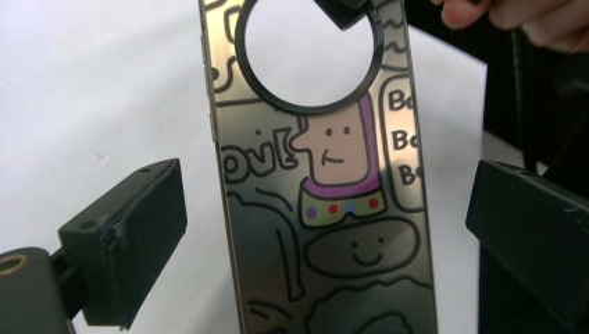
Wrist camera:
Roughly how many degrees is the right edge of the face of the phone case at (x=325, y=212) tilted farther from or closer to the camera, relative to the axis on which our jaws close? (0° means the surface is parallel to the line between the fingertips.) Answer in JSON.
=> {"direction": "farther", "degrees": 4}
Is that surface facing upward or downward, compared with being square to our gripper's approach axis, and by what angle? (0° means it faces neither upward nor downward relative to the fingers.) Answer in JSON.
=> {"direction": "up", "degrees": 18}
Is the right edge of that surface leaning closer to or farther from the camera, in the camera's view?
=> Farther
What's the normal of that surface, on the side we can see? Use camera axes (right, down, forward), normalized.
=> [0.08, 0.00, -1.00]
